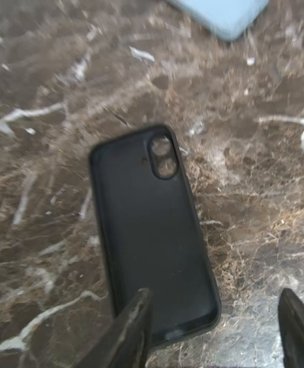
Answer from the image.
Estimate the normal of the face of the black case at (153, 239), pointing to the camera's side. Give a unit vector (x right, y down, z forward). x=-0.30, y=-0.22, z=-0.93
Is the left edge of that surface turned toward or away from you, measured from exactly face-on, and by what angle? 17° away.
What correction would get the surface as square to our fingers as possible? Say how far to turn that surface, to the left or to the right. Turn it 2° right.
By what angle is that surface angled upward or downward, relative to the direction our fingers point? 39° up.
